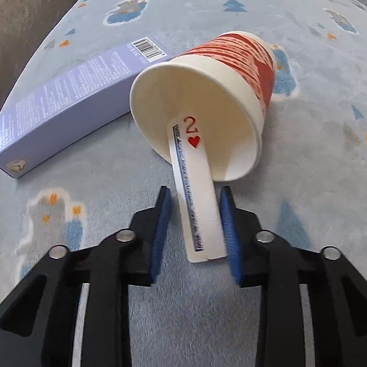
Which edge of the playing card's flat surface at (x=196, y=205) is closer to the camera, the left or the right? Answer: The right edge.
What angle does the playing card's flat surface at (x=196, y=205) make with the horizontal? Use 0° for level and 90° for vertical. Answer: 24 deg.
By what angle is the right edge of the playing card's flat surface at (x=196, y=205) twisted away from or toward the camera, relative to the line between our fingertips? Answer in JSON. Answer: {"direction": "toward", "degrees": 14}
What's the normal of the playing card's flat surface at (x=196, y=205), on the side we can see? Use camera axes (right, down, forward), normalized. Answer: [-0.28, -0.04, -0.96]
